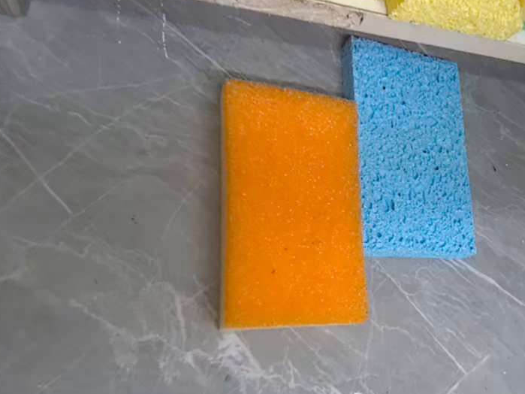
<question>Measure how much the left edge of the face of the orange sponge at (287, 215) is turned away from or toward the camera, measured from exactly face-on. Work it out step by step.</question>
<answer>Normal (right, down, forward): (0.25, -0.29, -0.92)
Result: toward the camera by 17°</answer>
